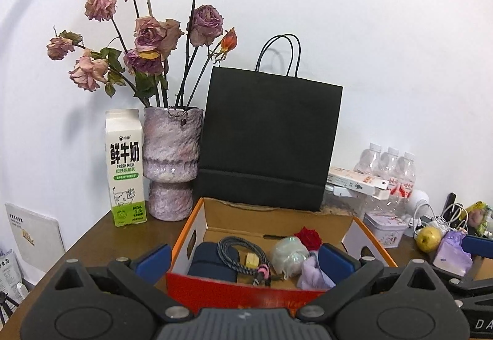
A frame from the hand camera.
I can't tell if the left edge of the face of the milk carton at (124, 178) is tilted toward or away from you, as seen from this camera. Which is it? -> toward me
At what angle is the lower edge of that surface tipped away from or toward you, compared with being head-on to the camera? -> away from me by 17 deg
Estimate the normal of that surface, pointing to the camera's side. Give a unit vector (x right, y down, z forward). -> (0.60, 0.27, -0.76)
